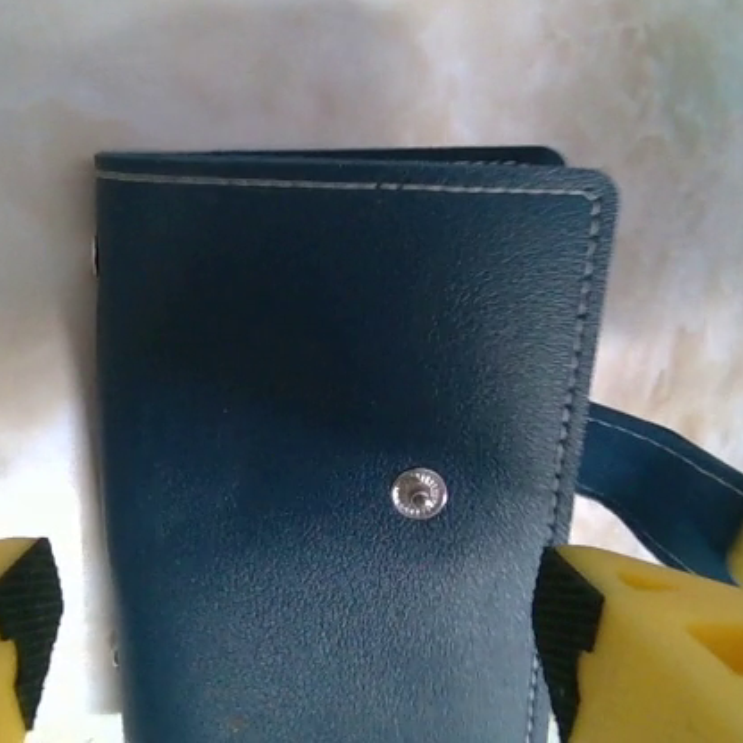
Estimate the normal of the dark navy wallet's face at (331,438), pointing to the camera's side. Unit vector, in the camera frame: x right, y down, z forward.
[0.08, 0.32, -0.94]
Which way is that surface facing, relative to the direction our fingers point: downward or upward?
Up
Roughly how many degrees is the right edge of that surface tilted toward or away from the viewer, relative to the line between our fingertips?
1 degree toward
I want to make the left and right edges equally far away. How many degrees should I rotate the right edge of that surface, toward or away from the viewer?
Turn it 2 degrees toward the viewer
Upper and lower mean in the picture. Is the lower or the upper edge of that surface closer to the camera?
Upper
